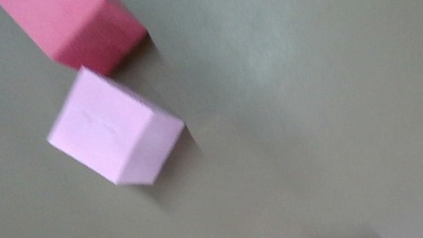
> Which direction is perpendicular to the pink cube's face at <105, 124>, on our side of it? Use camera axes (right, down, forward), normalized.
(-0.31, -0.14, -0.94)
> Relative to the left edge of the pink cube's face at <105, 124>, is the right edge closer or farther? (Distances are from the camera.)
closer
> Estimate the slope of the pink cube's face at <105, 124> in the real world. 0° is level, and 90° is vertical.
1°
